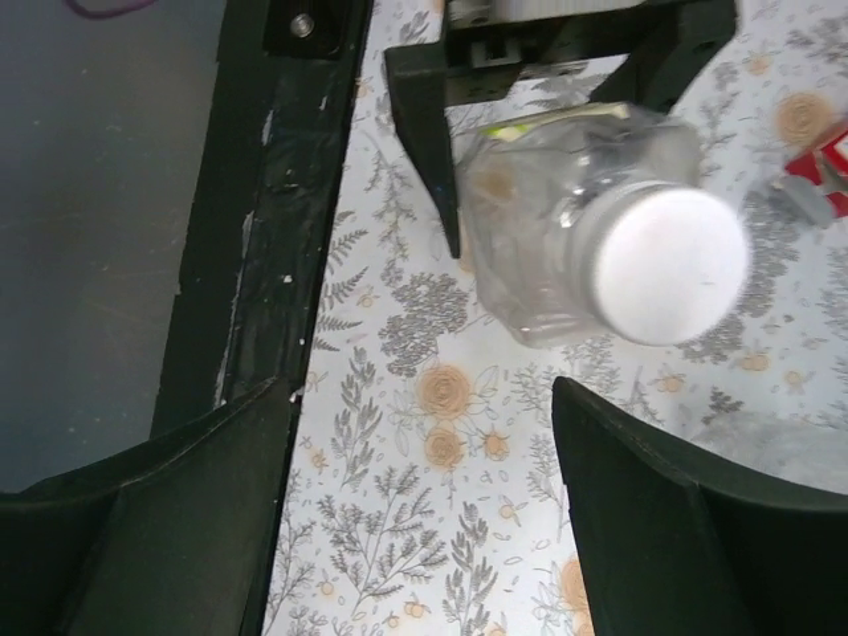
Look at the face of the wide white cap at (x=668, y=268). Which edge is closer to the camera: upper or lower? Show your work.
Normal (right, down, forward): [0.03, 0.29, -0.96]
Result: the upper edge
